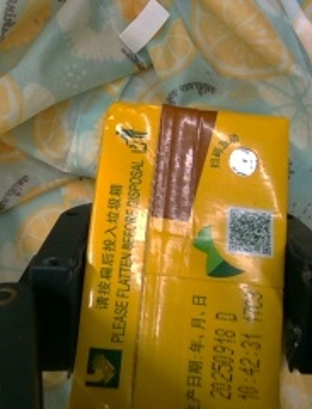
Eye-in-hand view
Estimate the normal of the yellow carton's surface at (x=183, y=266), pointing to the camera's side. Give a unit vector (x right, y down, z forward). [0.04, -0.21, -0.98]
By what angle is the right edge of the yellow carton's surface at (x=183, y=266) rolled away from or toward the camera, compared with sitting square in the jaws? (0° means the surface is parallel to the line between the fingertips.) 1° toward.
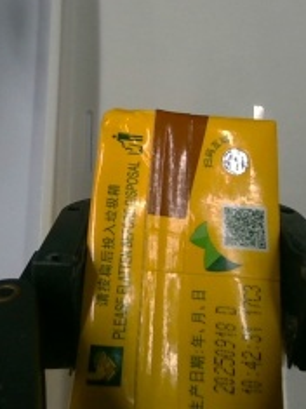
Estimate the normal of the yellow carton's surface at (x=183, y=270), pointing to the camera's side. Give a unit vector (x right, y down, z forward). [0.02, -0.30, -0.95]
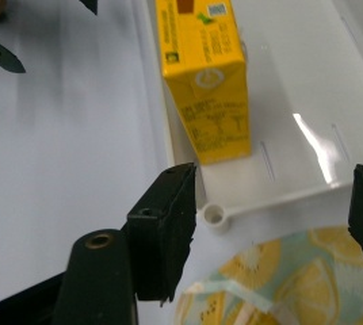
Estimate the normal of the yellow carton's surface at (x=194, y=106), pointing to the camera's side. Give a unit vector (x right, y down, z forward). [0.12, 0.88, -0.47]
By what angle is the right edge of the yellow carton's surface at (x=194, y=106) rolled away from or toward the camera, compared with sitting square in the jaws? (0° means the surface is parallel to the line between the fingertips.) 13° away.
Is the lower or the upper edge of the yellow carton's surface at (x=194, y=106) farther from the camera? Lower.
